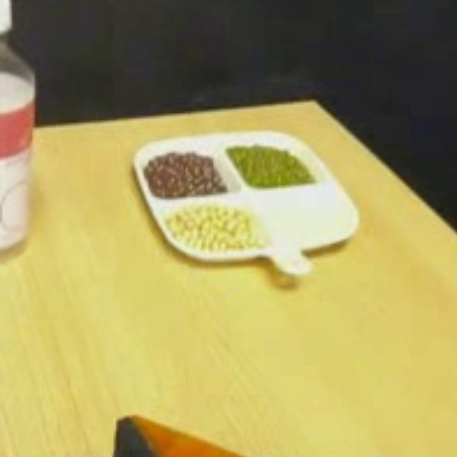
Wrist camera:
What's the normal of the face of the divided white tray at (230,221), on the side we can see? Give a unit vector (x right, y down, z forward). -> x=0.12, y=-0.78, z=-0.61
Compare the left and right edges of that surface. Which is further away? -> The right edge.
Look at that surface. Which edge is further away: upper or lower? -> The upper edge.
